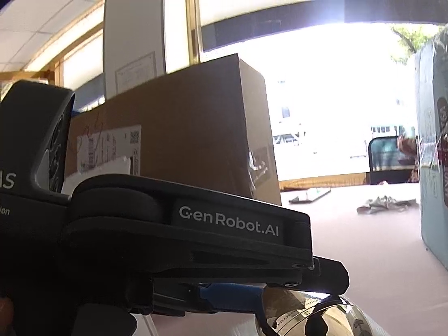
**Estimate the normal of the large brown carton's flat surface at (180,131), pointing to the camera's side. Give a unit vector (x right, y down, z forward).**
(-0.35, 0.07, -0.94)

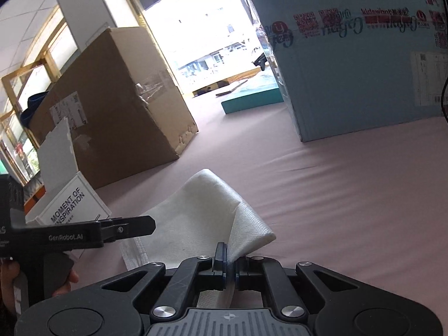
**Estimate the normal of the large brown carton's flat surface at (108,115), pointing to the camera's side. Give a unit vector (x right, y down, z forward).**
(-0.19, 0.56, -0.81)

